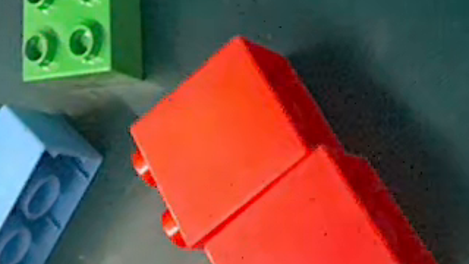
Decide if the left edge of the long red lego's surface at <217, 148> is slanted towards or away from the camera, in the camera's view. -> Away
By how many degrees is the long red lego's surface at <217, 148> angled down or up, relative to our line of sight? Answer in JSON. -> {"direction": "up", "degrees": 5}
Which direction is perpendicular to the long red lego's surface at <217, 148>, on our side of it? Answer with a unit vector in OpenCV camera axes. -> [-0.41, -0.10, -0.91]
